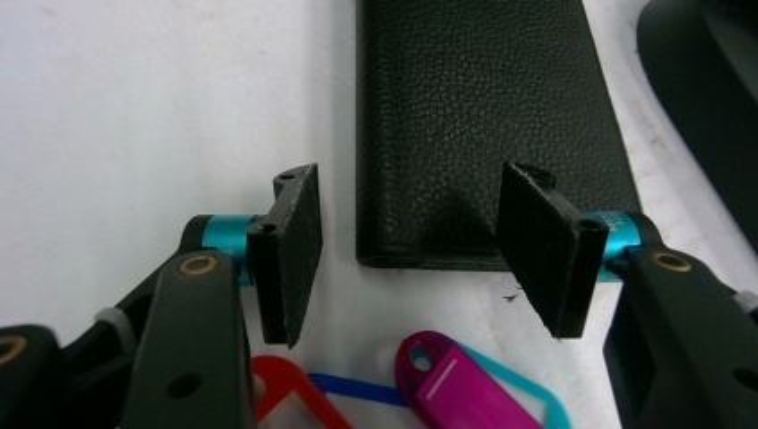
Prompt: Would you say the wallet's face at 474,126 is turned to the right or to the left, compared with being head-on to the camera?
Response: to the right

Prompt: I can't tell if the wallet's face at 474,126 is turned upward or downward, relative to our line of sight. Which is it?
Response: upward

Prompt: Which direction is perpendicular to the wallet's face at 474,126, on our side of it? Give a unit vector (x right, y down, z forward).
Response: [0.27, -0.36, -0.89]

